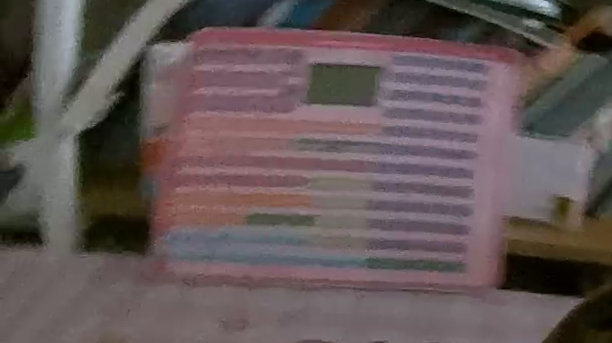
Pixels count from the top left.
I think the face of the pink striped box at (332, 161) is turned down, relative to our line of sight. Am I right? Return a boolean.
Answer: false
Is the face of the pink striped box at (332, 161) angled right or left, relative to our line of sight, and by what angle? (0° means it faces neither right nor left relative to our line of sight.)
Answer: 6 degrees left
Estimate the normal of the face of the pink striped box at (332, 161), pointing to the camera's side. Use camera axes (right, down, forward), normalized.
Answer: x=-0.15, y=-0.18, z=-0.97
